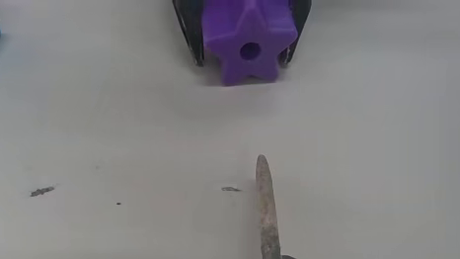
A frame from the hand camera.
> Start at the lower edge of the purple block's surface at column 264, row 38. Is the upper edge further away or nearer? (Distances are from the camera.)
Nearer
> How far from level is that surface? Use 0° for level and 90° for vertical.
88 deg
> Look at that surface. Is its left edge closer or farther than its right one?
Closer
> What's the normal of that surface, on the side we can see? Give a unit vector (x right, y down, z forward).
[0.07, 0.74, -0.66]
